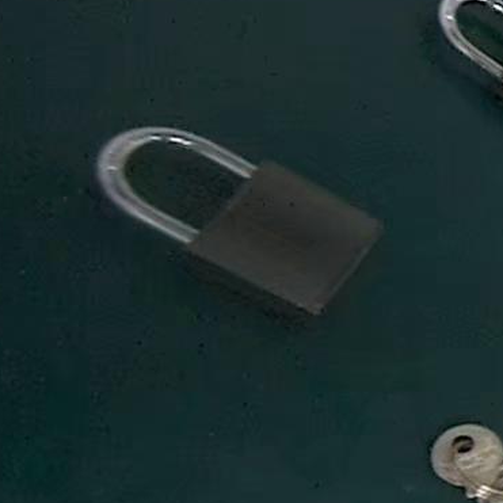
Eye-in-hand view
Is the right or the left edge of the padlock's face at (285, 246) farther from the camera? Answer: Right.
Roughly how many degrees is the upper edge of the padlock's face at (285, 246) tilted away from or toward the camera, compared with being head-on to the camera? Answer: 21° away.
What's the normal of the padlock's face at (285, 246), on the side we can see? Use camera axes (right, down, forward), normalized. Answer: x=0.22, y=-0.35, z=-0.91
